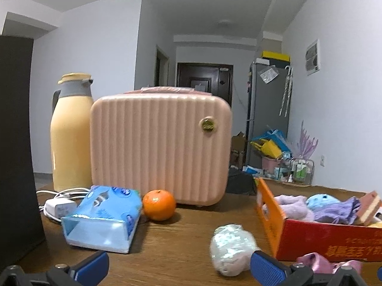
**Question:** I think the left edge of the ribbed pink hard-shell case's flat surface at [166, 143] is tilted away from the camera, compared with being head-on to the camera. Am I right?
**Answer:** yes

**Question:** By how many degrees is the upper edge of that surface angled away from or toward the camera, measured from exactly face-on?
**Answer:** 7° toward

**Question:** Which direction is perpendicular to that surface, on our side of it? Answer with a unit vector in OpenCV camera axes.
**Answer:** [-0.09, 0.11, -0.99]

